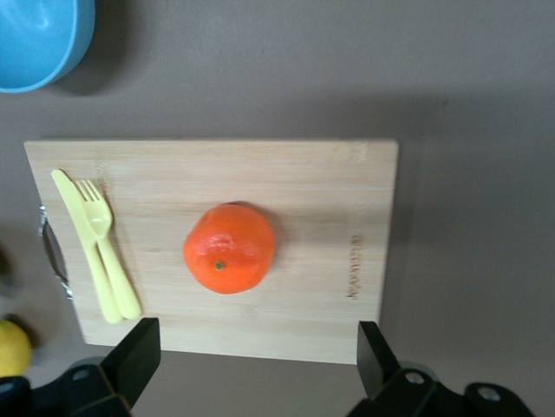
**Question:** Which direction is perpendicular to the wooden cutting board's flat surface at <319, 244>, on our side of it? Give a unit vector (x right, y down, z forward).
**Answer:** (-0.11, 0.37, -0.92)

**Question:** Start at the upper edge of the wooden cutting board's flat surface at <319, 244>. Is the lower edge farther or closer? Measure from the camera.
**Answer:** Farther

